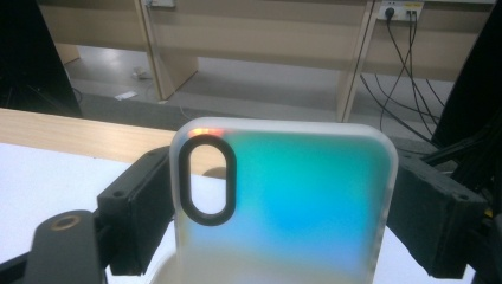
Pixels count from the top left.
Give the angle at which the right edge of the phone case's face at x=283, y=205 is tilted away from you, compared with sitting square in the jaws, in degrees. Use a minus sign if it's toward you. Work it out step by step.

Normal (right, down, forward): [-0.04, 0.32, -0.95]
Line between the fingertips: [1.00, 0.01, 0.01]
Result: -3

